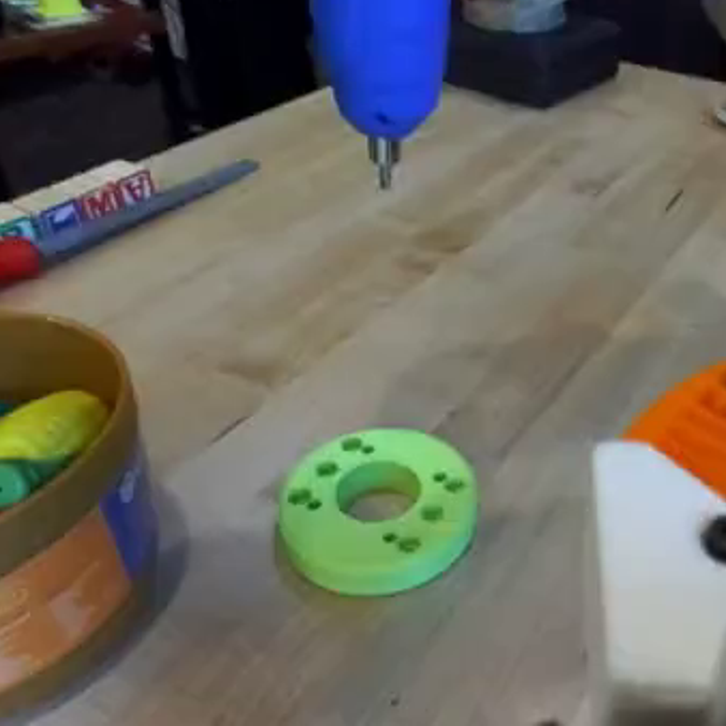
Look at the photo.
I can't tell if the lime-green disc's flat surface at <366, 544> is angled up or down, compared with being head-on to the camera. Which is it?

Up.

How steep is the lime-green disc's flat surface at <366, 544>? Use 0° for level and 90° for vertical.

1 degree.

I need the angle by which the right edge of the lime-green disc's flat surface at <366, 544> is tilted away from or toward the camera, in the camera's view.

Toward by 7 degrees.

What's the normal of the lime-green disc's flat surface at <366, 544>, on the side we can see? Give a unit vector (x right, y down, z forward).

(-0.08, -0.79, -0.61)

